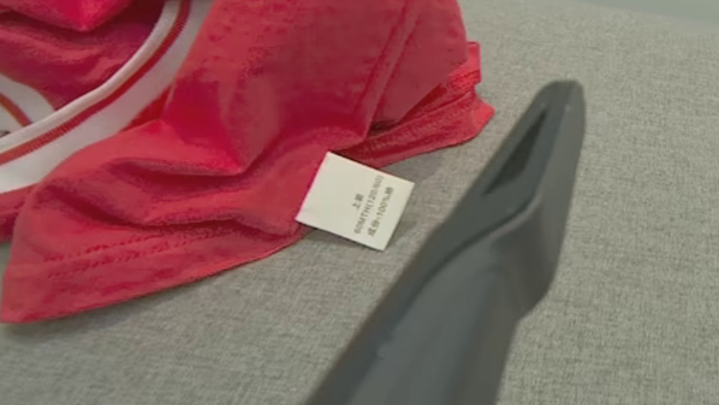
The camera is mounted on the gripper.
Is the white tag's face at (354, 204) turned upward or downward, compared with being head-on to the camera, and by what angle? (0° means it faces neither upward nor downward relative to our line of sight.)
Downward by 9°
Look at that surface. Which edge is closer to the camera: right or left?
The right edge
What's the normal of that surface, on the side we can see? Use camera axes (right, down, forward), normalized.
(-0.20, 0.15, -0.97)
